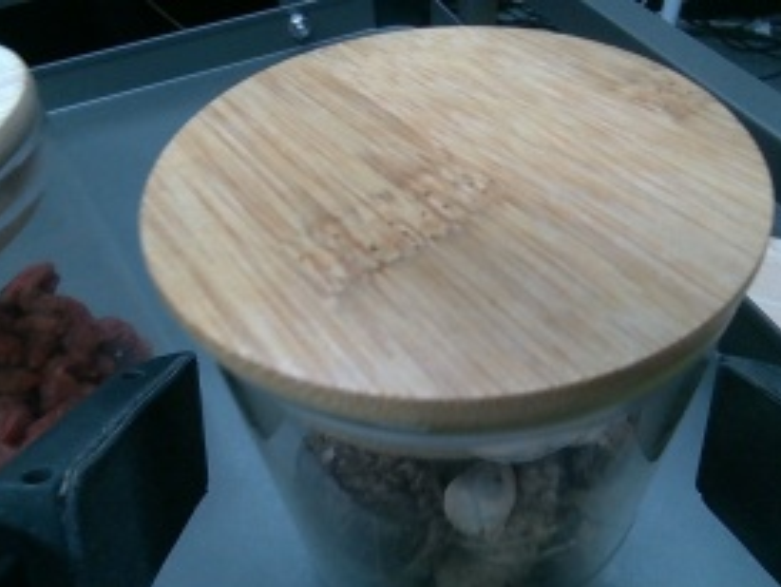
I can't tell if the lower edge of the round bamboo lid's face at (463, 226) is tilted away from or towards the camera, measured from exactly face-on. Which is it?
Towards the camera
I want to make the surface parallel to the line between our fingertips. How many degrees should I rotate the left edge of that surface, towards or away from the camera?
Turn it towards the camera by 5°
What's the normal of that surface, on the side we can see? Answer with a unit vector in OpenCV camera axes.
x=-0.09, y=-0.70, z=-0.71
